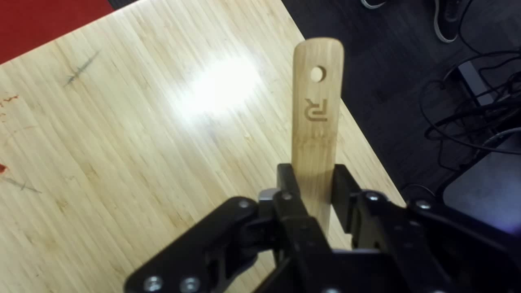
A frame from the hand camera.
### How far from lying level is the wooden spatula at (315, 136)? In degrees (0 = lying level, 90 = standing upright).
22 deg.

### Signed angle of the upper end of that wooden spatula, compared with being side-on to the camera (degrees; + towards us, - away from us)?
16

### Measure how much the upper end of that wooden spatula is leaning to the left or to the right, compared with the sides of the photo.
1 deg right.

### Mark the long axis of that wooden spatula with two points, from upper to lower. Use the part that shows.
(317, 38) and (313, 232)

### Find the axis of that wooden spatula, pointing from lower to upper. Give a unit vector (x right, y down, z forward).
(-0.03, -0.96, -0.28)

